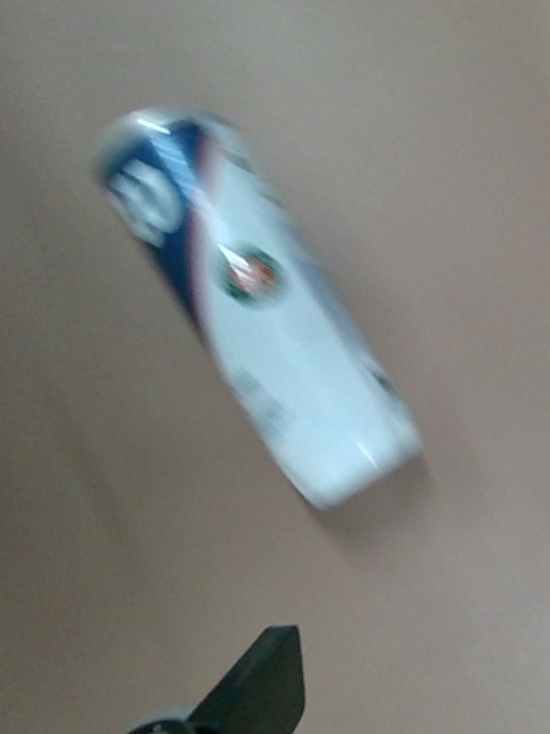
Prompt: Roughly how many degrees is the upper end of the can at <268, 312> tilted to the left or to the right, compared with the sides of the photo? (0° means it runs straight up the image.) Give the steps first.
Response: Ends: upper <143, 109>; lower <372, 482>
Result: 32° to the left

